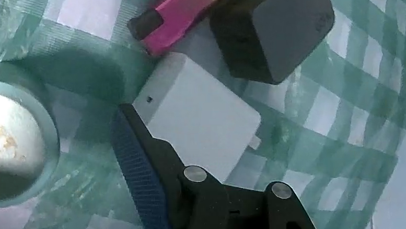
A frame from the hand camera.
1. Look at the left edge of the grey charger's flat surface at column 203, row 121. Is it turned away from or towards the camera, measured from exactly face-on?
Towards.
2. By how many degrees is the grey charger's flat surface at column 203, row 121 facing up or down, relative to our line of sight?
17 deg down.
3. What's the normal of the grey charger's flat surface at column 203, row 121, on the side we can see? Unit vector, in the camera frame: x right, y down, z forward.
[0.50, 0.23, -0.84]
